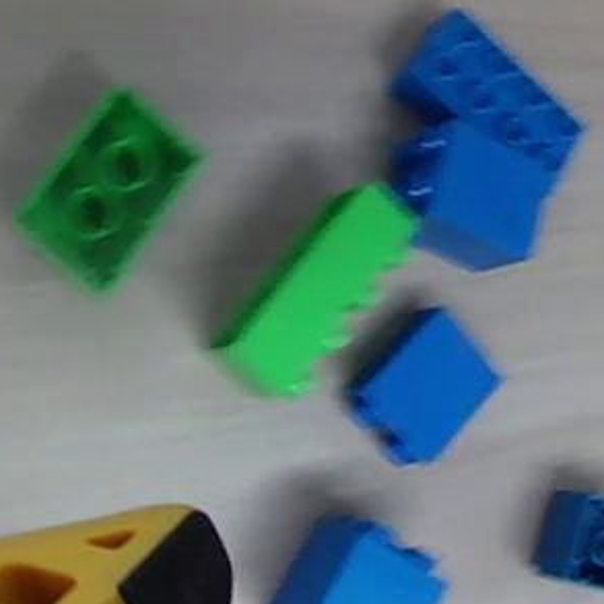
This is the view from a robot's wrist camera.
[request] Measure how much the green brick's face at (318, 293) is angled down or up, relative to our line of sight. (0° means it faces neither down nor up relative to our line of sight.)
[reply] 6° up.
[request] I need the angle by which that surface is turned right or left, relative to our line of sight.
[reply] 24° right.
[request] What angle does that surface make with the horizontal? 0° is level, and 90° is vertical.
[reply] 1°.
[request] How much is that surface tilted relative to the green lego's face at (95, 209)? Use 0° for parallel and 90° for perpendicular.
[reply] 3°.
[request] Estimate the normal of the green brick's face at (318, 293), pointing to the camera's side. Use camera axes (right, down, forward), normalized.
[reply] [0.39, -0.08, -0.92]
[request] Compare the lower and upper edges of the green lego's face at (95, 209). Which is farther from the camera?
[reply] Upper.
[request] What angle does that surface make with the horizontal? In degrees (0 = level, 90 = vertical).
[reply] 3°.
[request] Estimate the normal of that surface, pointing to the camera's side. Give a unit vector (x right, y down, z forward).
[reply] [0.42, -0.13, -0.90]
